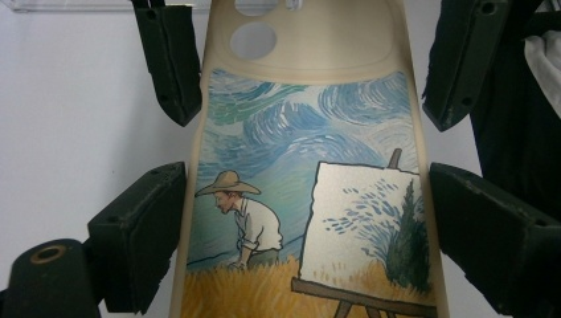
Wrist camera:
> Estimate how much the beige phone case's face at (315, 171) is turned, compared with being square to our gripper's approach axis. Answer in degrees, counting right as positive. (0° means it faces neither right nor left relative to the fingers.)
-1
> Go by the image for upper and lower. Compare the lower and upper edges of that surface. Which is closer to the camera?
Lower.
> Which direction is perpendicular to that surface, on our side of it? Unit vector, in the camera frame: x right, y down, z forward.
x=-0.01, y=-0.31, z=-0.95
